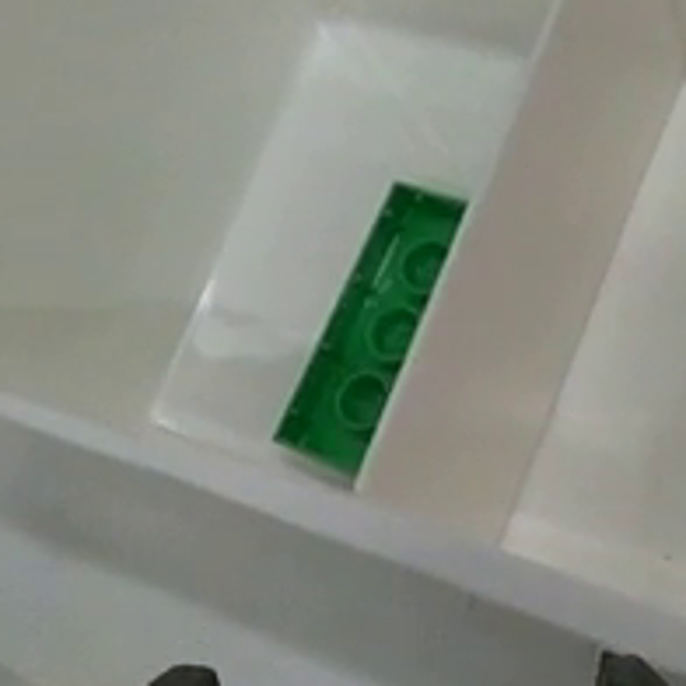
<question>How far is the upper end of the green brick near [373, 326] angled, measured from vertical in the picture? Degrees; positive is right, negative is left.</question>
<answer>23</answer>
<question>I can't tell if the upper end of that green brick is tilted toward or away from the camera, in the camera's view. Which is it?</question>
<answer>away from the camera</answer>
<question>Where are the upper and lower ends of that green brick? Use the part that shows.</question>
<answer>[431, 188] and [315, 461]</answer>
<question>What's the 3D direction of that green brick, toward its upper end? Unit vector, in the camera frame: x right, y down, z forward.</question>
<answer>(0.39, -0.91, 0.17)</answer>
